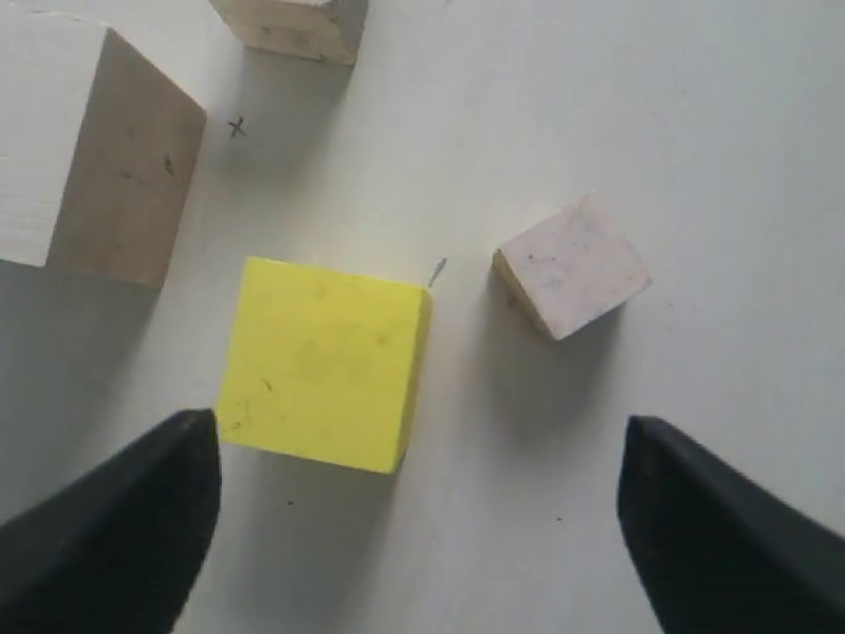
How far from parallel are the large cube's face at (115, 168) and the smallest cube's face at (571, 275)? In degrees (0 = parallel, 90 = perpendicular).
89 degrees

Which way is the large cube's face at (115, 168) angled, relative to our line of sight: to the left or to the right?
Right

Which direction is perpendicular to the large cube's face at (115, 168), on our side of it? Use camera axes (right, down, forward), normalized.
[0.97, 0.22, -0.06]

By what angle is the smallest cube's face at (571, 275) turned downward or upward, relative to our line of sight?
Up by 7 degrees

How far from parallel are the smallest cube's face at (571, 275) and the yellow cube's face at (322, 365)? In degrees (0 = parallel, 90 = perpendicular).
1 degree

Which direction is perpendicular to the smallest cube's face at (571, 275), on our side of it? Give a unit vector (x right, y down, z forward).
[-0.04, -0.06, -1.00]

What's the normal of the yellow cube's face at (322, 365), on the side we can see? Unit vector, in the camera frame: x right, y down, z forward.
[-0.05, -0.05, -1.00]

